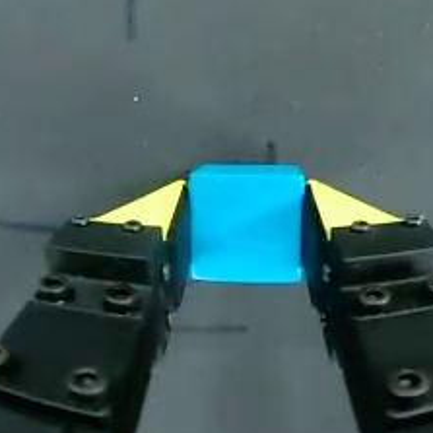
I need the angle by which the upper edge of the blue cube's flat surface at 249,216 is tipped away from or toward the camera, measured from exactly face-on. away by 2 degrees
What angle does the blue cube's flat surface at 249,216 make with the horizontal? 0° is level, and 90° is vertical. 12 degrees
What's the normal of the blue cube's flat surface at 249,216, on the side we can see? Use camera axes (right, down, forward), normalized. [-0.17, -0.03, -0.99]
